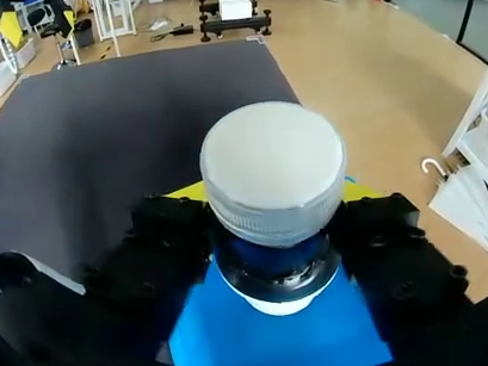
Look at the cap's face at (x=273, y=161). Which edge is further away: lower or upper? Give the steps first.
Normal (right, down, forward): x=-0.12, y=-0.45, z=-0.89
Result: Upper.
